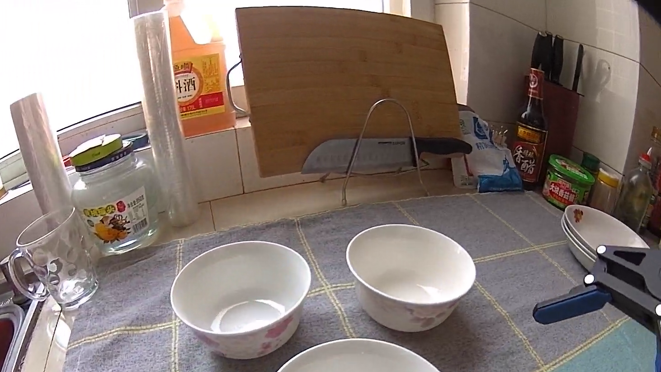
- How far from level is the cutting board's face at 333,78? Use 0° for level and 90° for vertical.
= 71 deg
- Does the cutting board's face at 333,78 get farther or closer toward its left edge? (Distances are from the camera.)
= closer
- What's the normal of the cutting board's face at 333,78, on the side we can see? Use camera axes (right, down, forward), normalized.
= [0.40, 0.03, -0.92]
